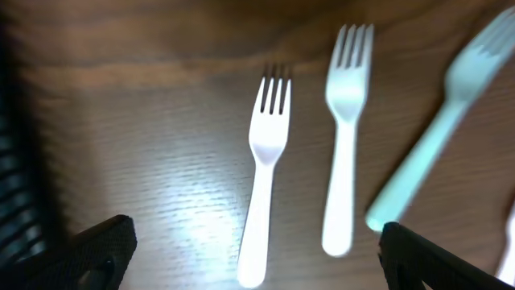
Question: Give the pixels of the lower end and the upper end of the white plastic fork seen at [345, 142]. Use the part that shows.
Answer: [335, 256] and [353, 25]

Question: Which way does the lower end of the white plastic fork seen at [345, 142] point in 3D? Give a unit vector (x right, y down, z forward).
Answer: (0.01, 0.96, 0.27)

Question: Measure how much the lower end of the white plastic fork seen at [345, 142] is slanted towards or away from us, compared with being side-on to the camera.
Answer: 17° away.

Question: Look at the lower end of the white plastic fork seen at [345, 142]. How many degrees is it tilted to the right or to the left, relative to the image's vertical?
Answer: 4° left.

